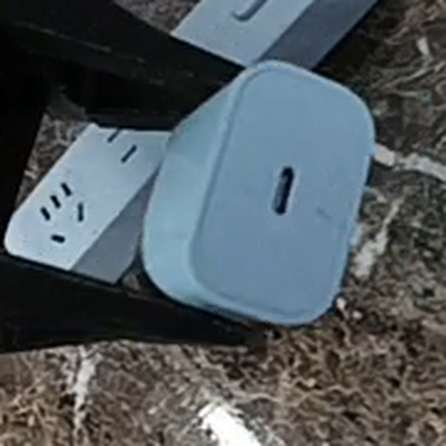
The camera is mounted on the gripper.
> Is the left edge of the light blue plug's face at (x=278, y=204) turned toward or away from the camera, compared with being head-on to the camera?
Toward
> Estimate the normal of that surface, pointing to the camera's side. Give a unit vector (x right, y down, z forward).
(0.28, -0.08, -0.95)
